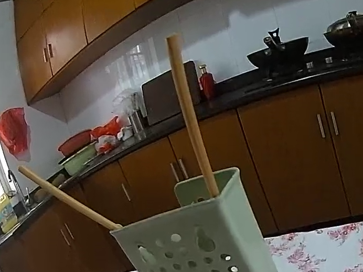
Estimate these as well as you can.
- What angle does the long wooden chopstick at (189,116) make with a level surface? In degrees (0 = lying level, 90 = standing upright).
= 62 degrees
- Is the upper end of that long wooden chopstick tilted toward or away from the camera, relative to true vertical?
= toward the camera
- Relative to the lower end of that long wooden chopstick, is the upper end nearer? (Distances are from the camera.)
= yes
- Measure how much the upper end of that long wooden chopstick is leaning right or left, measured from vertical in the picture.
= left by 16 degrees
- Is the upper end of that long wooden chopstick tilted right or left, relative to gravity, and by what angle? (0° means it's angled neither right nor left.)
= right by 2 degrees
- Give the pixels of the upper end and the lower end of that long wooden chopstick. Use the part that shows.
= (171,35) and (216,197)
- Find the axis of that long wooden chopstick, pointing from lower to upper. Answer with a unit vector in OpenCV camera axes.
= x=-0.31, y=-0.78, z=-0.55
